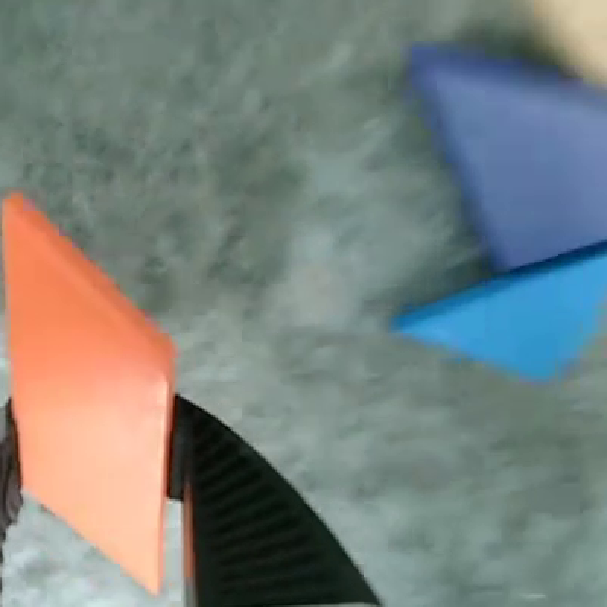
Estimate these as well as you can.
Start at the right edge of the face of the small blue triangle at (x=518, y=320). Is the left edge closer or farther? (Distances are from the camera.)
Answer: closer
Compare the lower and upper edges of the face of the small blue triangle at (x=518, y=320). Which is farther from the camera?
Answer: lower
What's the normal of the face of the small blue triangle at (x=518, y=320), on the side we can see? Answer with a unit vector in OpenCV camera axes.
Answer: x=0.28, y=0.40, z=-0.87
